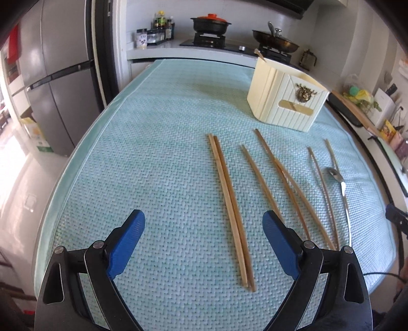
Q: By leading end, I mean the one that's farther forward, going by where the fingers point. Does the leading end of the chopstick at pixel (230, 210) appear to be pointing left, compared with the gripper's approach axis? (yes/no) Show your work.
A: Ends: upper (210, 133); lower (246, 287)
Axis, lower to upper (right, down, forward): [-0.14, -0.77, 0.63]
Fingers: [-0.02, -0.24, 0.97]
Result: Yes
